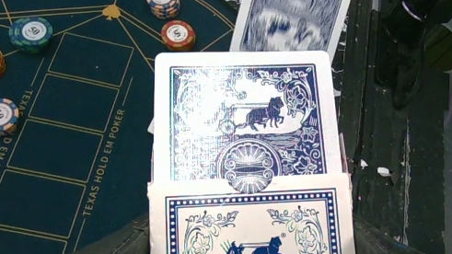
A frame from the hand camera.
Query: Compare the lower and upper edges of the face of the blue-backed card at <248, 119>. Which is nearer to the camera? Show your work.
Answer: Normal (right, down, forward): [-0.03, -0.37, -0.93]
Result: the lower edge
